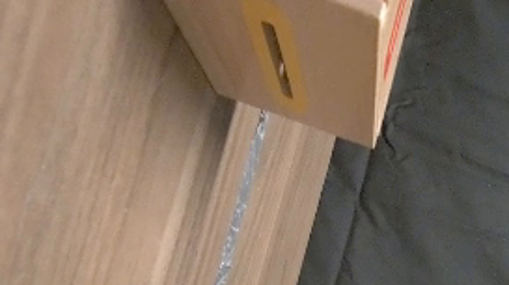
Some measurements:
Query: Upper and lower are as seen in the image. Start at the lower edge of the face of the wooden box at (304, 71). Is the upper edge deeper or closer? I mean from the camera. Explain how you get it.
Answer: Normal (right, down, forward): [-0.35, 0.87, -0.35]
Result: closer
